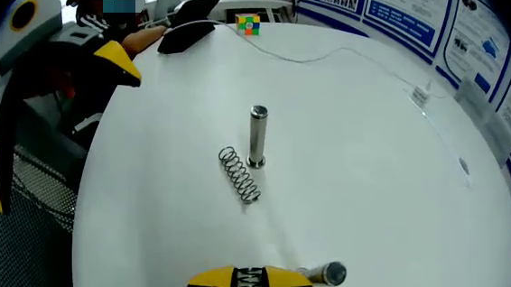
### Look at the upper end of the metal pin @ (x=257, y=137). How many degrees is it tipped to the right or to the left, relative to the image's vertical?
Right by 4 degrees.

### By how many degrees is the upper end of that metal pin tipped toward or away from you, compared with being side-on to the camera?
Toward by 49 degrees.

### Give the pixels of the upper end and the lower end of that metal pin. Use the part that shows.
(x=259, y=105) and (x=255, y=168)

